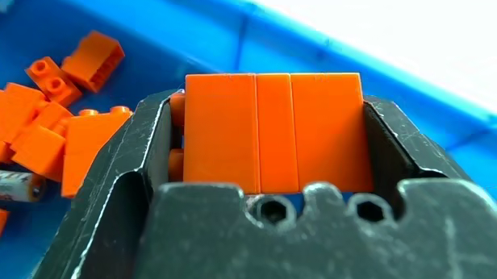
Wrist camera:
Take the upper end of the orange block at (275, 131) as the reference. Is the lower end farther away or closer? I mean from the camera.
Closer.
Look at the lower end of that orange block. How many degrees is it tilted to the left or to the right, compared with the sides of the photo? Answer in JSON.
{"direction": "right", "degrees": 6}
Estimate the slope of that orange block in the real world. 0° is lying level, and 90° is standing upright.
6°.
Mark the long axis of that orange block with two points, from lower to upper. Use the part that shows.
(281, 192) and (269, 73)
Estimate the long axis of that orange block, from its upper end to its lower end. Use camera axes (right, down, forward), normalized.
(0.07, 0.98, -0.21)
